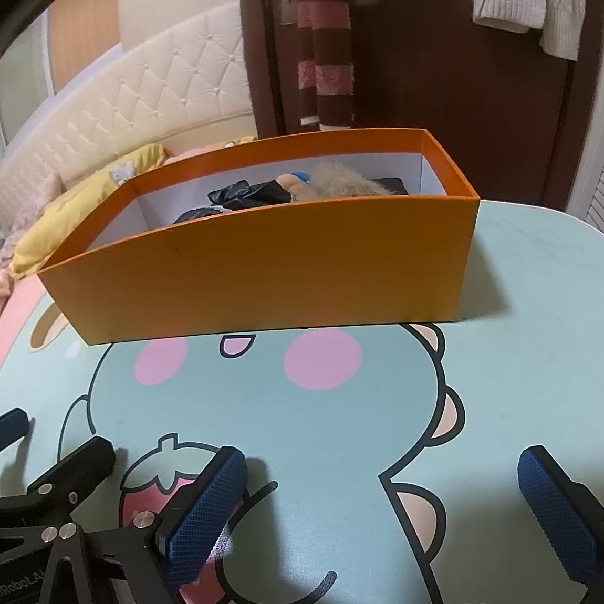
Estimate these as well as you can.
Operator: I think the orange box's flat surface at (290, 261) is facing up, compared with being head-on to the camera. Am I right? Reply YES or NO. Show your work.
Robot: Normal (right, down, forward): (-0.09, 0.66, -0.75)
Result: NO
